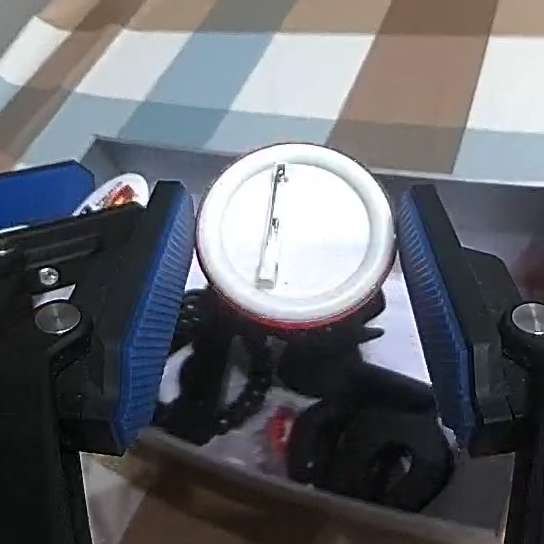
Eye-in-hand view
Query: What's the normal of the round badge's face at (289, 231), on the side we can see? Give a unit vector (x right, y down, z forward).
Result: [-0.13, -0.28, -0.95]
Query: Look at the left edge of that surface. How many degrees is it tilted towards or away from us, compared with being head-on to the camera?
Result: Away by 6 degrees.
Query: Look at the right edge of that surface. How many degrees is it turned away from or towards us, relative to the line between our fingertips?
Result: Towards by 5 degrees.
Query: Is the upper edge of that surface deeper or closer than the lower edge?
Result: Deeper.
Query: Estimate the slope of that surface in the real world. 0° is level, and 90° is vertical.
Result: 19 degrees.
